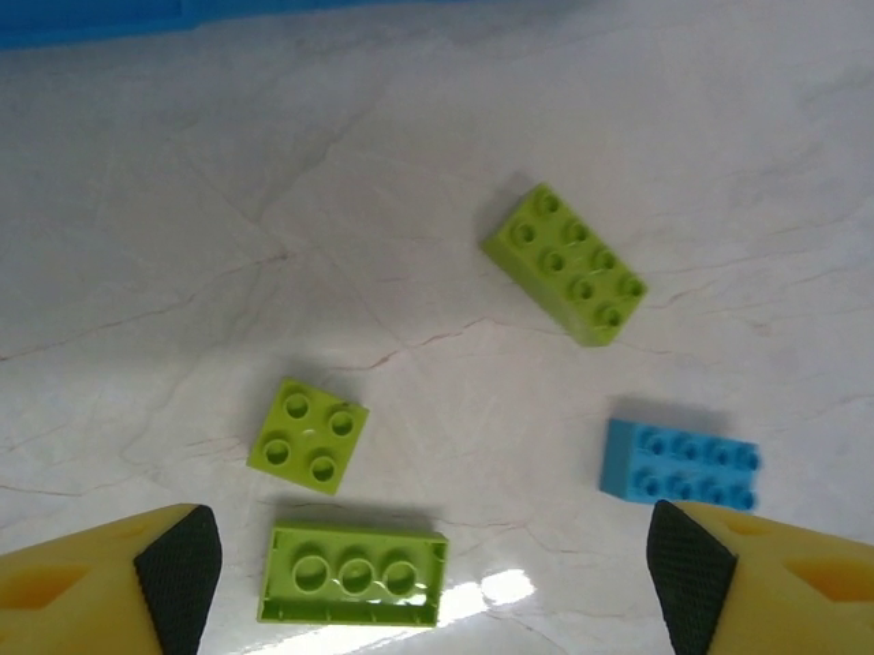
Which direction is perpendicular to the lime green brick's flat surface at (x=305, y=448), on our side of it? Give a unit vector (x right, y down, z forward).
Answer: [0.25, -0.06, -0.97]
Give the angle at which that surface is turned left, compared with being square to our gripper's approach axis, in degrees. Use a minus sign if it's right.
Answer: -16
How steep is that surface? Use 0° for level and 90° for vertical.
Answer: 2 degrees.
